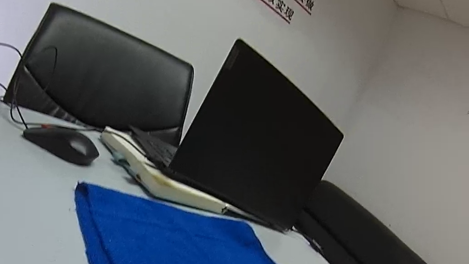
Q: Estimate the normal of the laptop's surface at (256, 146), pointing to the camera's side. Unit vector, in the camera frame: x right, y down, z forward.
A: (0.54, 0.28, -0.80)
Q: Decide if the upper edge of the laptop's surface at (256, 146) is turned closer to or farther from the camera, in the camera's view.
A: Closer.
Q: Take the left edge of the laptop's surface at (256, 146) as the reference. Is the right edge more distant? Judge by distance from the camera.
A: Yes.
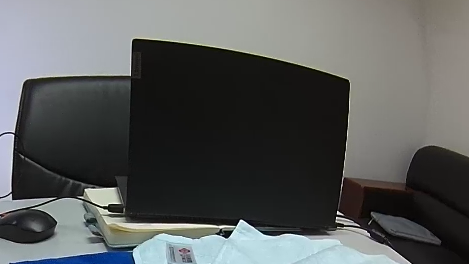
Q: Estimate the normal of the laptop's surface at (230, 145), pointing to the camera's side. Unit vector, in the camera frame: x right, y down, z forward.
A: (0.37, 0.06, -0.93)
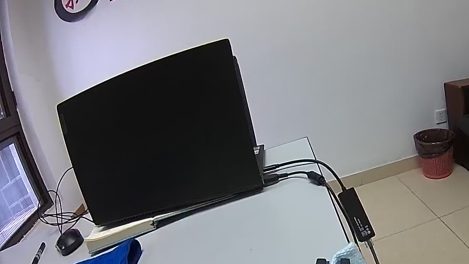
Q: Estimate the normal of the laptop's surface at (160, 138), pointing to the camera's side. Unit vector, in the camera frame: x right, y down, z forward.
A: (-0.11, 0.19, -0.98)
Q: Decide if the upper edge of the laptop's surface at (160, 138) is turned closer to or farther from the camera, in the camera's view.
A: Closer.
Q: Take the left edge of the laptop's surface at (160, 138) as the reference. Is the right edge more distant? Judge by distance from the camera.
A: No.
